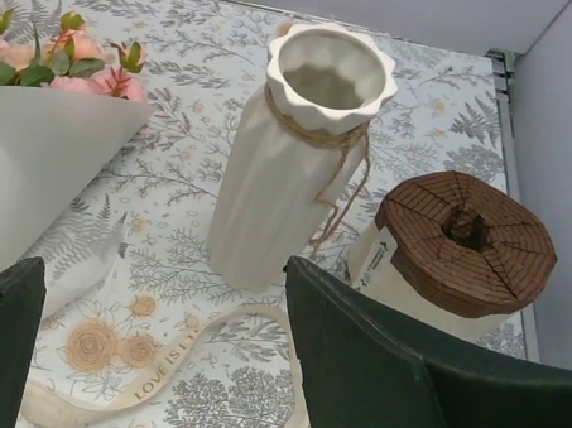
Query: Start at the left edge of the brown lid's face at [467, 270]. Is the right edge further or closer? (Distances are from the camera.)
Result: further
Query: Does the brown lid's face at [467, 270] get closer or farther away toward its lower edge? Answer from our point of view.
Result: closer
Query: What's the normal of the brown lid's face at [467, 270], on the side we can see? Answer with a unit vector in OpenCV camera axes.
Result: x=0.18, y=-0.53, z=-0.83
